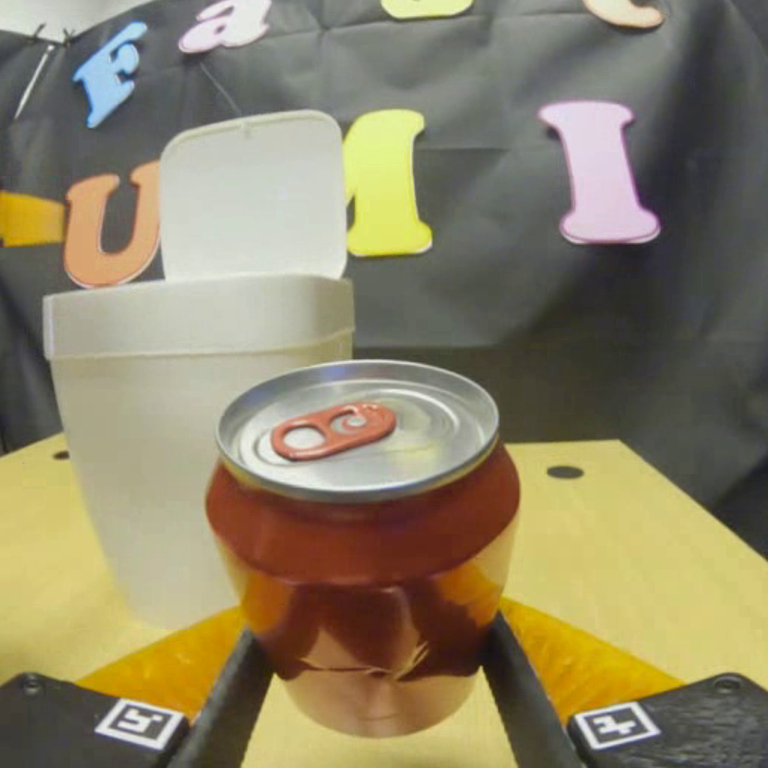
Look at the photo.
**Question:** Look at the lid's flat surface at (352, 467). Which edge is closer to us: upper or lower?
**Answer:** Lower

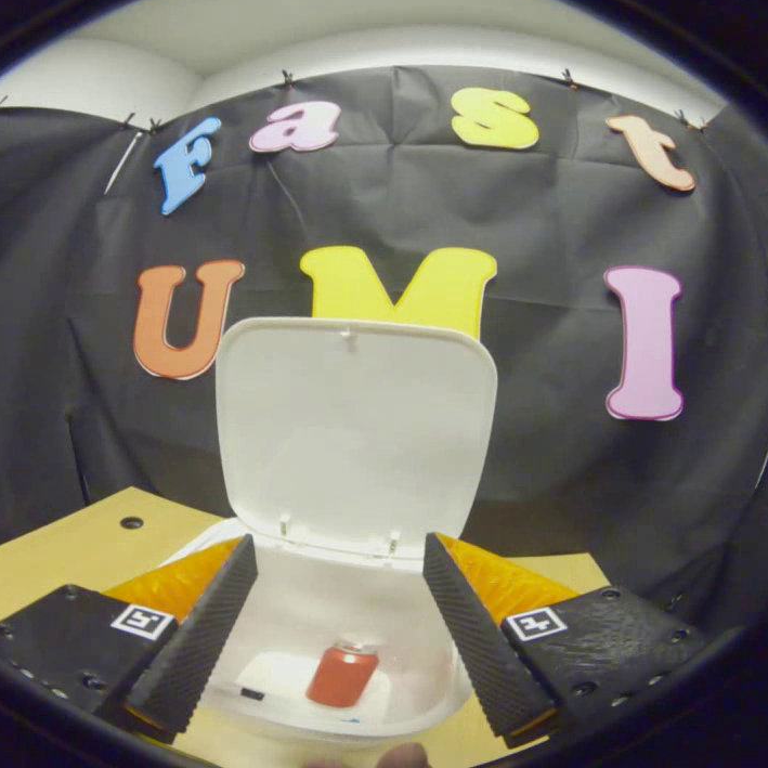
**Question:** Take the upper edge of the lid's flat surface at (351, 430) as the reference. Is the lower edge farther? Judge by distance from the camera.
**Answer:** Yes

